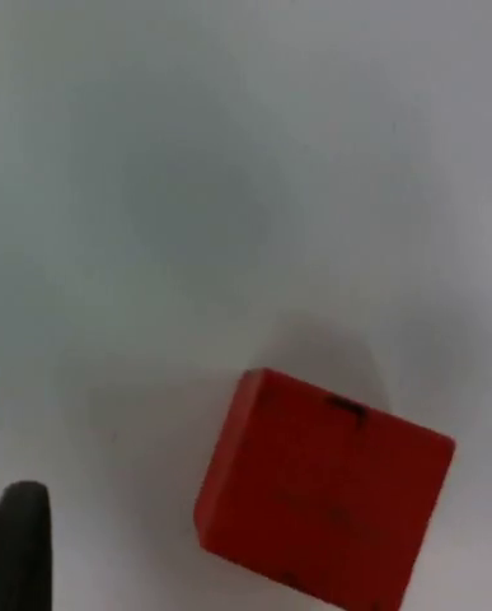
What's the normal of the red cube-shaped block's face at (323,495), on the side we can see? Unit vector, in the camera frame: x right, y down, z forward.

(0.06, -0.14, -0.99)

